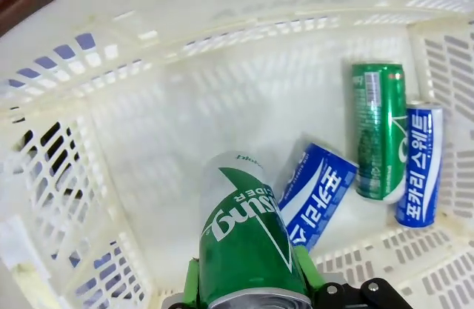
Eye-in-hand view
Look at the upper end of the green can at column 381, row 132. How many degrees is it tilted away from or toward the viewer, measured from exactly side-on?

Toward the viewer by 9 deg

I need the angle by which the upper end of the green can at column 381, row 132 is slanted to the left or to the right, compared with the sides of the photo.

To the left by 1 deg

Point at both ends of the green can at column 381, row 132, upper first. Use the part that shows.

column 377, row 62 and column 379, row 203

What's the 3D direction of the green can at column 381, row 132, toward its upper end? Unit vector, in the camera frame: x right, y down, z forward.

[-0.13, -0.97, -0.20]

